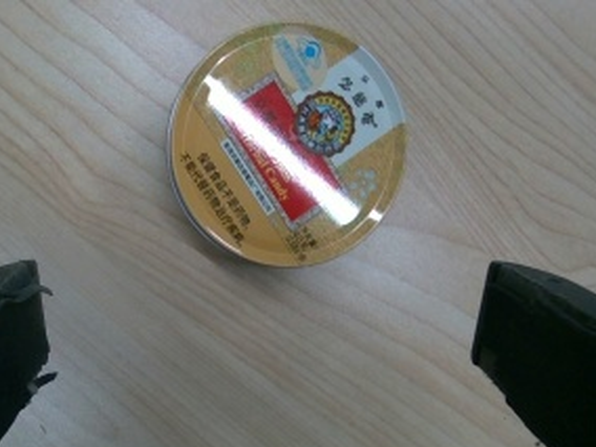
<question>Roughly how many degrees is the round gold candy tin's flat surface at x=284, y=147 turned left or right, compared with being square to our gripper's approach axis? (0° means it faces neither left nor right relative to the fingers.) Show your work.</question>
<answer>Normal (right, down, forward): [0.28, 0.05, -0.96]
Fingers: [-0.16, -0.25, 0.95]
Result: Right by 7°.</answer>
